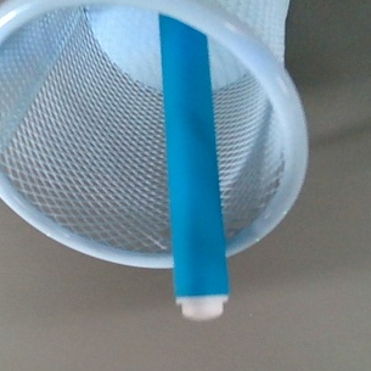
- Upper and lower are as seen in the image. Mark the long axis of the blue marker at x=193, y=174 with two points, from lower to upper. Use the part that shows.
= x=204, y=319 and x=180, y=13
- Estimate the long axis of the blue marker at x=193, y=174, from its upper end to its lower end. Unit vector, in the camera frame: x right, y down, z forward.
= (0.08, 0.96, -0.27)
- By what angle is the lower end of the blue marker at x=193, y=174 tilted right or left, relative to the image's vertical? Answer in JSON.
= {"direction": "right", "degrees": 4}
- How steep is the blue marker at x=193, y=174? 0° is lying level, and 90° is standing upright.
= 54°
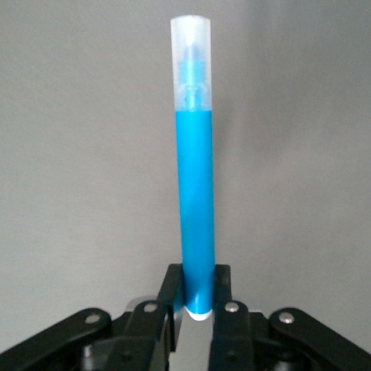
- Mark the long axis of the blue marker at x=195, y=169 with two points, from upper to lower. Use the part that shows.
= x=189, y=16 and x=202, y=319
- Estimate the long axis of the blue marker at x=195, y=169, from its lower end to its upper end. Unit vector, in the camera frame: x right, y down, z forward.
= (-0.05, -0.97, -0.23)
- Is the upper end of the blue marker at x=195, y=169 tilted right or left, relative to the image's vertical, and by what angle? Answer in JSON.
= {"direction": "left", "degrees": 2}
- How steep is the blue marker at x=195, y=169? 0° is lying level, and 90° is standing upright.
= 3°
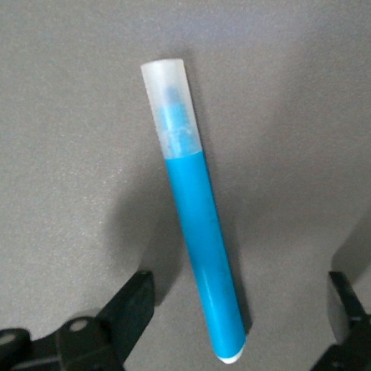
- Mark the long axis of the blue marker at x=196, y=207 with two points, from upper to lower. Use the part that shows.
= x=161, y=60 and x=233, y=362
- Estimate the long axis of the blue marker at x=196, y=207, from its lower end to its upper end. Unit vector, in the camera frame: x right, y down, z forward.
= (-0.23, -0.95, -0.22)
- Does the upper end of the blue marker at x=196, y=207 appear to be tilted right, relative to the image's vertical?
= nope
